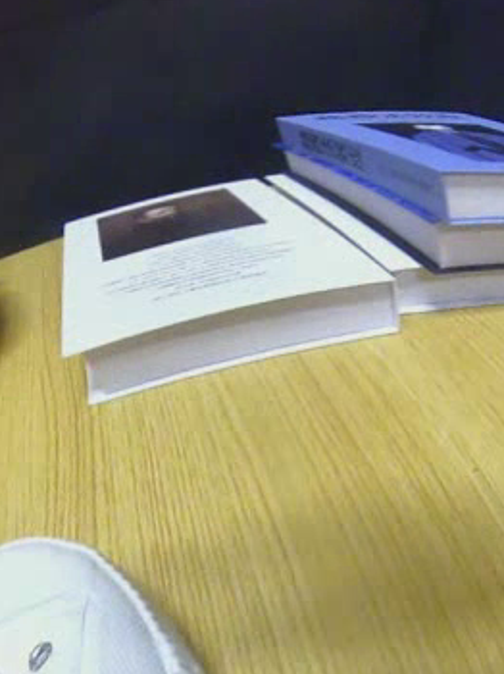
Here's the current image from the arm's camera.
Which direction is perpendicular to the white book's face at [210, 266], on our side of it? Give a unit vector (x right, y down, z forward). x=-0.20, y=-0.83, z=-0.51
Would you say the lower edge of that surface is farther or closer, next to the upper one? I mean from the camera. Closer.
